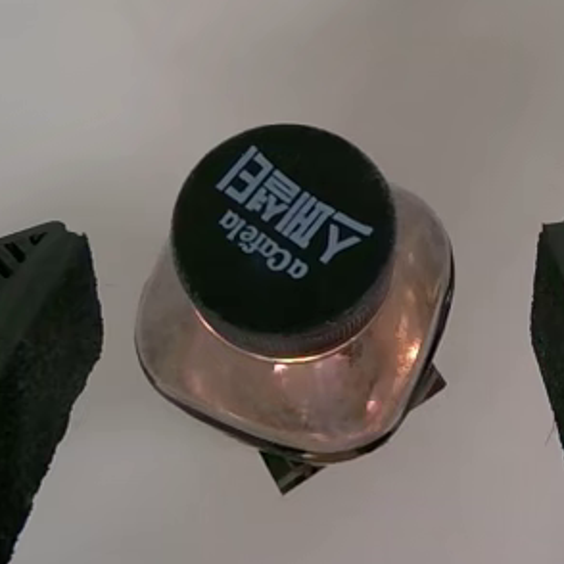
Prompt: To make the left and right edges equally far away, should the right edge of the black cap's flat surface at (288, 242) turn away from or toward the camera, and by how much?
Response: turn it away from the camera by 3°

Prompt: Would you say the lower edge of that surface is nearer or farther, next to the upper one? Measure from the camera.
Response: nearer

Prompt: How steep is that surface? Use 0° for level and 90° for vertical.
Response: 1°

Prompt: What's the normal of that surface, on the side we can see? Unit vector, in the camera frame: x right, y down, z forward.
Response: [-0.06, -0.24, -0.97]

